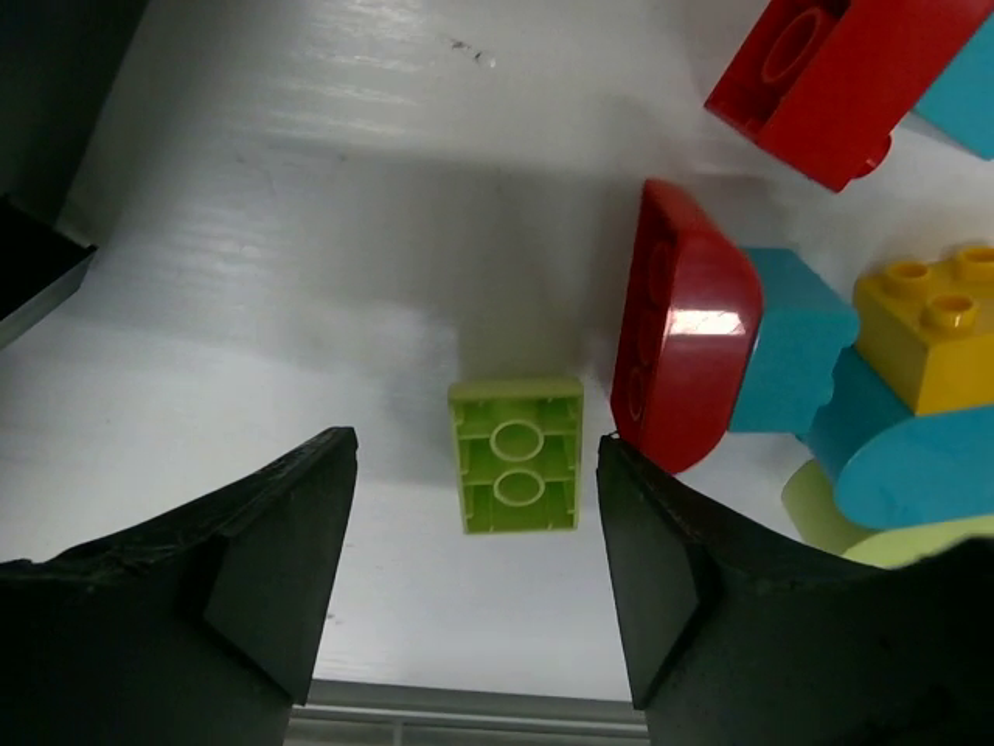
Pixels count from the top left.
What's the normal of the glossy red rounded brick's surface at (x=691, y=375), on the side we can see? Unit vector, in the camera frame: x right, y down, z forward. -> (0.00, 0.58, -0.81)
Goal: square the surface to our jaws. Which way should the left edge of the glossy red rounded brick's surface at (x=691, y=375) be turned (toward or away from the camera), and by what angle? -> 0 degrees
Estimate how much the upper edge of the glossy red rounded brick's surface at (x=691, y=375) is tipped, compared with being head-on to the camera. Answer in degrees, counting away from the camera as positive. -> -37
